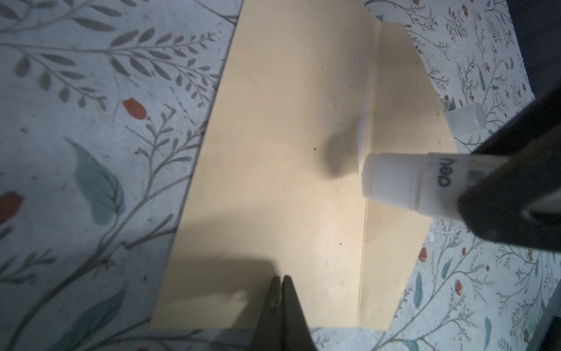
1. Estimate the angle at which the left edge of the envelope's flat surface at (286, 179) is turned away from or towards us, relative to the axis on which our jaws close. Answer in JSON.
{"direction": "towards", "degrees": 25}
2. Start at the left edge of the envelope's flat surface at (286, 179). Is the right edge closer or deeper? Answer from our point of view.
Deeper.
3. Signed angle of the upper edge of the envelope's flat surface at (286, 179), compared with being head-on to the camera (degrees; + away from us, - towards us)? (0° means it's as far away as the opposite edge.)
7
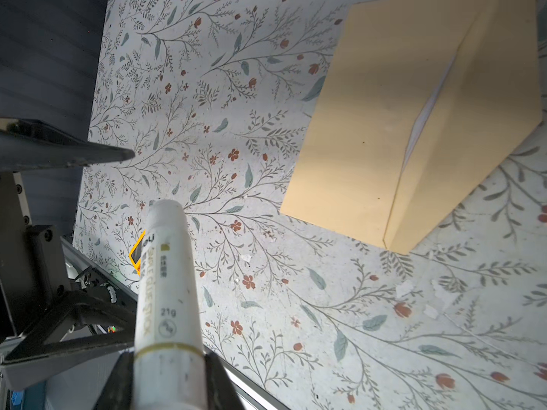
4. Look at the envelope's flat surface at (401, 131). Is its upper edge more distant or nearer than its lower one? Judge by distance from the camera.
More distant.
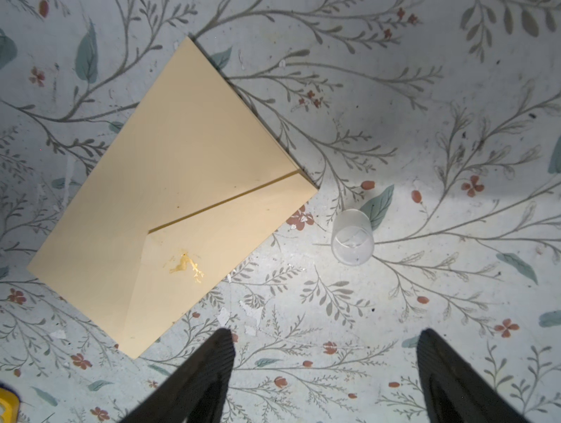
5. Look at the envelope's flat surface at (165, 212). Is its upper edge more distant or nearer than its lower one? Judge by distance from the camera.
Nearer.
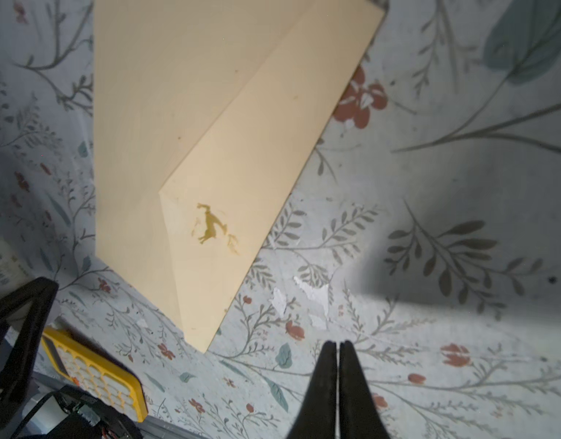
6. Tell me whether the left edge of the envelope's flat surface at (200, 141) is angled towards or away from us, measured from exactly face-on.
Away.
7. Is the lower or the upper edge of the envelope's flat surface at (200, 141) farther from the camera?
The lower edge.
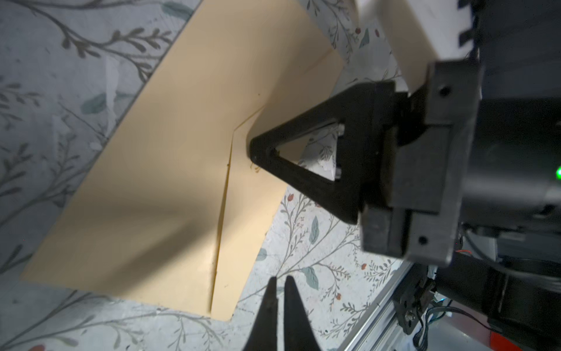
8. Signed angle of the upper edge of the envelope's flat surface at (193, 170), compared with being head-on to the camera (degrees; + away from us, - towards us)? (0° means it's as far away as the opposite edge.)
-3
